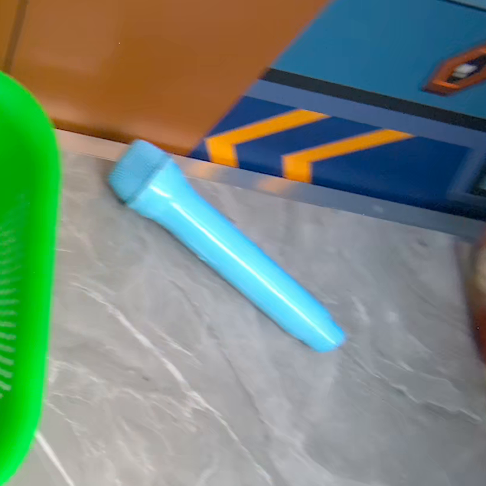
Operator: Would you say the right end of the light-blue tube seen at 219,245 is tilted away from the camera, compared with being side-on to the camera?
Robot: yes
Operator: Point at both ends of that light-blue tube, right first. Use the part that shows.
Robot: 338,346 and 120,159
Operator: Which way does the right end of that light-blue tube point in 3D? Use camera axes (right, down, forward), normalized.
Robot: (0.67, 0.65, 0.36)
